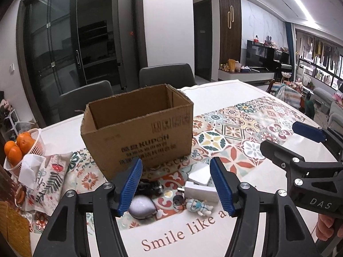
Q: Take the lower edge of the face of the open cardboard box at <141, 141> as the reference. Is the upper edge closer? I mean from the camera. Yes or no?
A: Yes.
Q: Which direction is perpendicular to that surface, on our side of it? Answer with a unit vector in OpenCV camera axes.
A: (0.38, 0.55, -0.74)
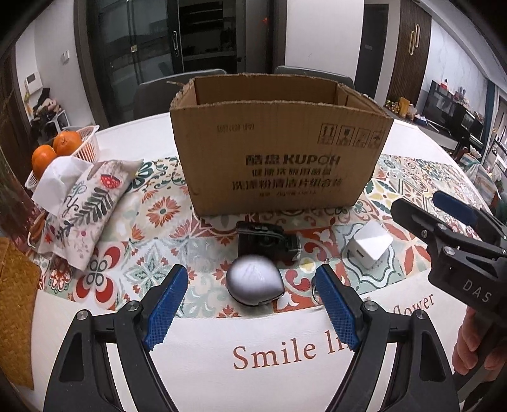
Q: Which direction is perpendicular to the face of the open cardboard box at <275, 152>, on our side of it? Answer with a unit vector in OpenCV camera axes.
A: (0.09, 0.76, -0.64)
